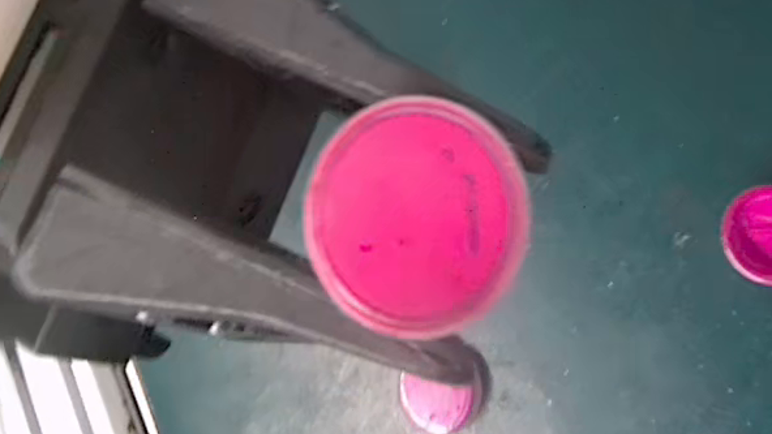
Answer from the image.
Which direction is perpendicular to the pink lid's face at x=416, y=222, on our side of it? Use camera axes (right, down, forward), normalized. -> (-0.06, -0.14, -0.99)
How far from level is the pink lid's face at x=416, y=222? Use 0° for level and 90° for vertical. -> 20 degrees
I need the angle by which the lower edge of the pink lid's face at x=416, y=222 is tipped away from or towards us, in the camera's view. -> 8 degrees towards us
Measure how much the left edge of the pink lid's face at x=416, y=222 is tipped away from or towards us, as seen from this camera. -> 1 degree away from us
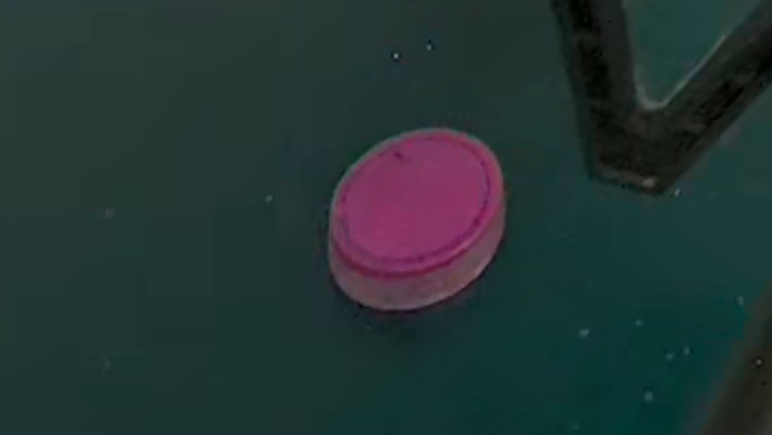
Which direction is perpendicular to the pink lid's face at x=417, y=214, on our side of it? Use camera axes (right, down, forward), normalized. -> (-0.10, -0.57, -0.82)
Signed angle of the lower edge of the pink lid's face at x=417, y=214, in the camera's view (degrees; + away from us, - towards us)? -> -35
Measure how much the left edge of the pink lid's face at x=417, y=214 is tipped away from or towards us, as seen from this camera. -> 6 degrees away from us
